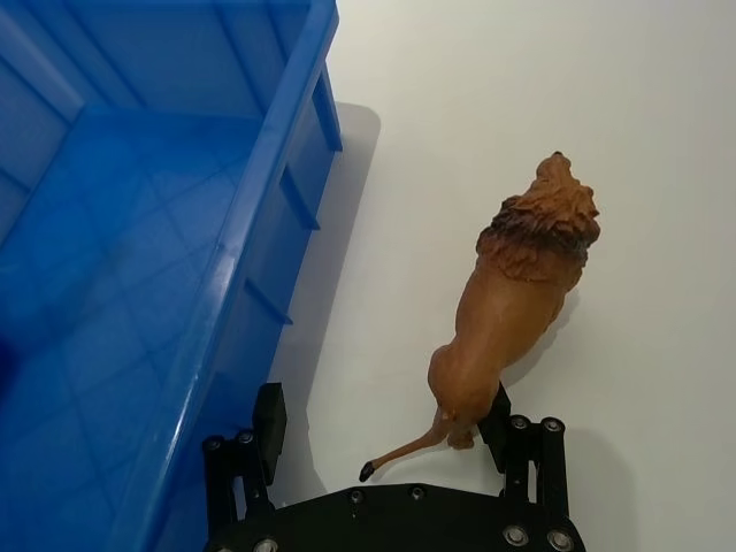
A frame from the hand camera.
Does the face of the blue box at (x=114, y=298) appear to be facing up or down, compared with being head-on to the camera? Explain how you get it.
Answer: Normal (right, down, forward): [-0.10, -0.38, -0.92]
Result: Up
